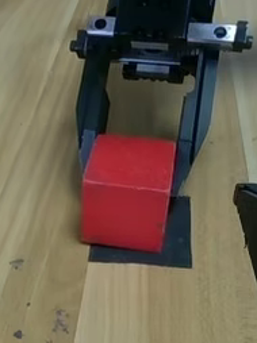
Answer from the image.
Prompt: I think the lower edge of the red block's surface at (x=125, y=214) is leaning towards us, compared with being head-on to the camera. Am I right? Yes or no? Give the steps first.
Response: Normal (right, down, forward): (-0.16, 0.57, -0.81)
Result: No

